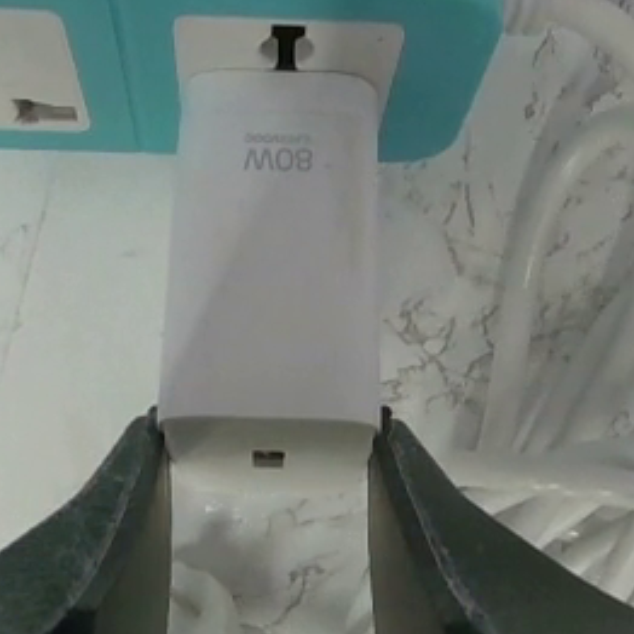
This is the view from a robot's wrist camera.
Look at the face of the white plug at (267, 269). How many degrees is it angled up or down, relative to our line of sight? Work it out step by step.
Normal (right, down, forward): (0.01, -0.25, -0.97)
Result: Up by 17°
